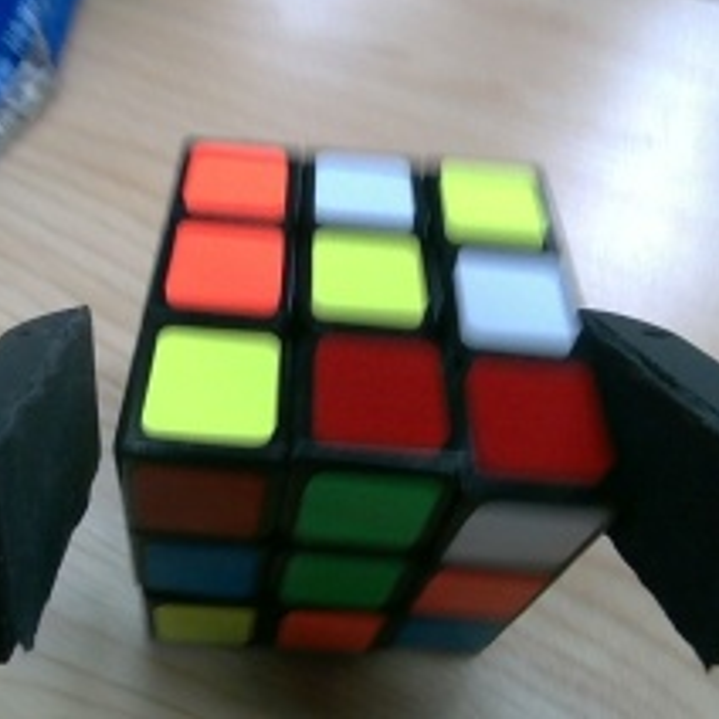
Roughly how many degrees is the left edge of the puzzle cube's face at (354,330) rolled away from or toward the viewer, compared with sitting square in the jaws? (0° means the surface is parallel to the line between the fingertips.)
6° toward

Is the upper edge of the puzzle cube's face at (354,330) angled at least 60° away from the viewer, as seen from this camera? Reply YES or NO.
NO

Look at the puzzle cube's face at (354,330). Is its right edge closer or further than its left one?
further

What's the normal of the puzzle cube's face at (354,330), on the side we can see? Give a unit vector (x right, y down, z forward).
x=0.20, y=-0.60, z=-0.78

